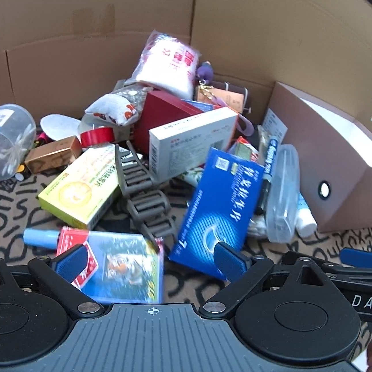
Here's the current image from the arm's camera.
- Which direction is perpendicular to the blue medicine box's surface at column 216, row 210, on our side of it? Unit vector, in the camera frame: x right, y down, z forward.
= x=-0.01, y=-0.27, z=-0.96
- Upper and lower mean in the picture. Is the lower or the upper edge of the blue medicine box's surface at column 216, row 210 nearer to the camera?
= the lower edge
